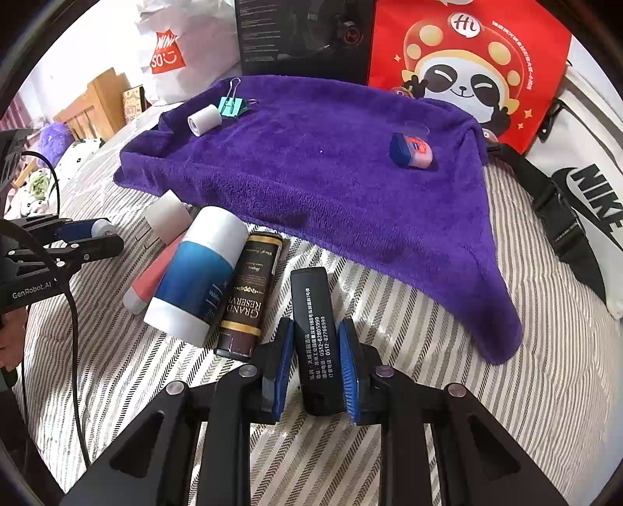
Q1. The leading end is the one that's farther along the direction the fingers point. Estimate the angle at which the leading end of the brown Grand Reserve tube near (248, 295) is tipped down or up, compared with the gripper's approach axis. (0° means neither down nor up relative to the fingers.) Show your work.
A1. Ends: upper (265, 231); lower (233, 359)
Axis, lower to upper (right, down, forward): x=0.14, y=-0.86, z=0.49
Fingers: x=0.02, y=-0.21, z=0.98
Result: 48 deg up

